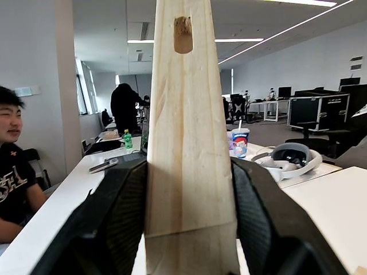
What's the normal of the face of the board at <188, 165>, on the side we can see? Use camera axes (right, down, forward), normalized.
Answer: (-0.08, -0.38, -0.92)
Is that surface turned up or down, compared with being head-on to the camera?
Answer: up
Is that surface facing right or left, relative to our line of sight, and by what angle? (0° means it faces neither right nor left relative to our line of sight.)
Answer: 3° left
